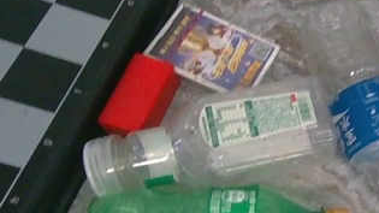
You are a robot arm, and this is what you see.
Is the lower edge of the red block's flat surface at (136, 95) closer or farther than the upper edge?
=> Closer
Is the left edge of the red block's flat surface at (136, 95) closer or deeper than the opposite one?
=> Deeper
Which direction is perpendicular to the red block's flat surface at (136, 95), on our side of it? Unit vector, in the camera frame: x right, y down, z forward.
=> (-0.08, -0.43, -0.90)
